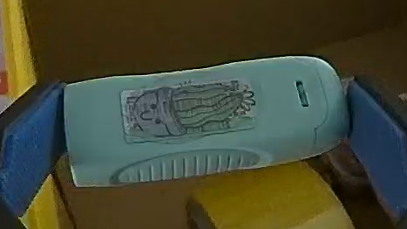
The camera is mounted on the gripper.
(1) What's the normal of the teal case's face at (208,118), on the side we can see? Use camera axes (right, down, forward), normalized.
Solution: [0.01, -0.38, -0.92]
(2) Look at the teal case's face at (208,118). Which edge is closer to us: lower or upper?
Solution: lower
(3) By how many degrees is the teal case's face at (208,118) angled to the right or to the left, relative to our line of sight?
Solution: 1 deg right
